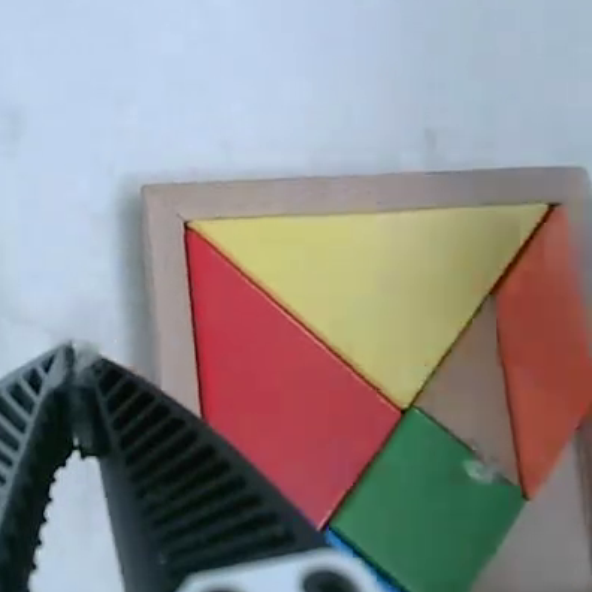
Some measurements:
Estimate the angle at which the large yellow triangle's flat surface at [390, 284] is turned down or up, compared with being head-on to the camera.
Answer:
up by 8°
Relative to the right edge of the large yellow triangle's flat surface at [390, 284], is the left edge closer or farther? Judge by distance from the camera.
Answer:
closer
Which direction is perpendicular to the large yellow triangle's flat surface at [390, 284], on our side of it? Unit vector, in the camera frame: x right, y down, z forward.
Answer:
x=0.34, y=-0.11, z=-0.94
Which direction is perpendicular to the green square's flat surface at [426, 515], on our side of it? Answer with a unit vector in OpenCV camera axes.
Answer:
x=0.34, y=-0.07, z=-0.94
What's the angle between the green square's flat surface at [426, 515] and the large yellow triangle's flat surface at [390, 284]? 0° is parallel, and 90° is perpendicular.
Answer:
3°
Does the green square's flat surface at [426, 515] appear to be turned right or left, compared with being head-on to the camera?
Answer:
right
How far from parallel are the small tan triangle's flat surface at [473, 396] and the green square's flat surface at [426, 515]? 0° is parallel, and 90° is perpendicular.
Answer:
1°
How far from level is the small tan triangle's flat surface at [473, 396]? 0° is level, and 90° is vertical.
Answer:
1°
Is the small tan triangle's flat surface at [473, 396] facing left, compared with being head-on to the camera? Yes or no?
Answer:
no
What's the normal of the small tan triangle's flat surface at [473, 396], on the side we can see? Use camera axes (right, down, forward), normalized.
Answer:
x=0.35, y=-0.09, z=-0.93
